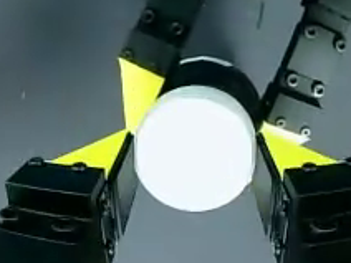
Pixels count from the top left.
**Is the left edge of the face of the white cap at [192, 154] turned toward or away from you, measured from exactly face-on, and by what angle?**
away from me by 1°

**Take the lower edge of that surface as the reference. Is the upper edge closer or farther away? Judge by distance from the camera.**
closer

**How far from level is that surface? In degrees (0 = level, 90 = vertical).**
4°

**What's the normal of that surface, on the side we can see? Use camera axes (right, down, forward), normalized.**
[-0.07, 0.19, -0.98]

